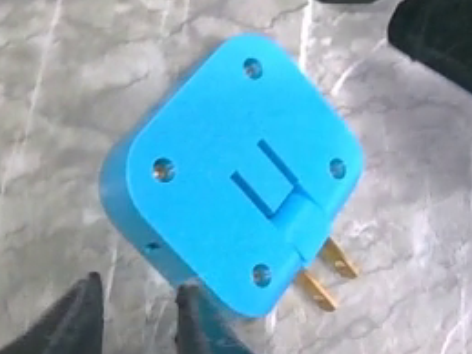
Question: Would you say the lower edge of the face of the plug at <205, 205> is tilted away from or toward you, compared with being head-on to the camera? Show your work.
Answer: Normal (right, down, forward): x=0.55, y=-0.20, z=-0.81
Result: toward

